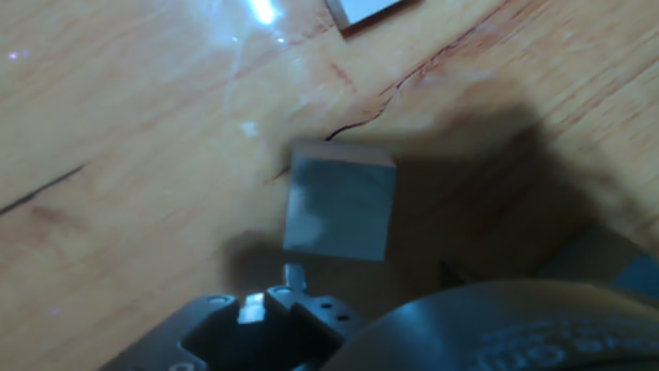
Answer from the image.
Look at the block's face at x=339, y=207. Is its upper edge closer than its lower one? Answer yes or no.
yes

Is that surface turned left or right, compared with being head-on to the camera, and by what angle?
right by 5 deg

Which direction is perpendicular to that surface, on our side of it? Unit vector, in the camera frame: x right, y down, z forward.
[0.06, 0.24, -0.97]

